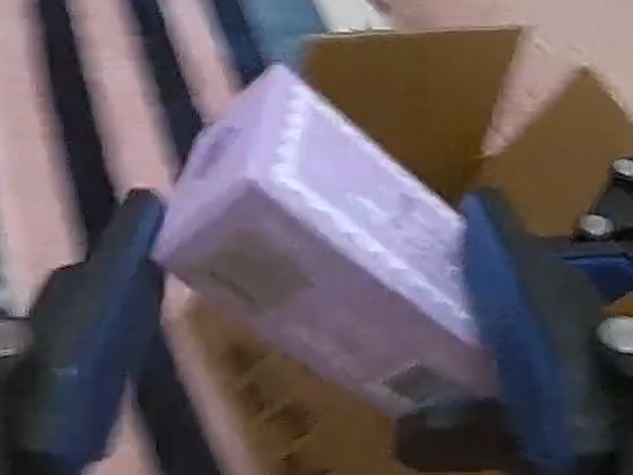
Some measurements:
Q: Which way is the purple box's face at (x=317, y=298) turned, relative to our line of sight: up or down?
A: Down.
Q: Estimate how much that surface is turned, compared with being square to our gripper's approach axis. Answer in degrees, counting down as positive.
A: 10
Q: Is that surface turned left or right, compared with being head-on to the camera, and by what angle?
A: Left by 12°.
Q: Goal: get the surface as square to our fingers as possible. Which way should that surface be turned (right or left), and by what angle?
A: Turn it right by 9°.
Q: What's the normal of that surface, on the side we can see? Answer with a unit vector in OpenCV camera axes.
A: x=-0.14, y=0.67, z=-0.73
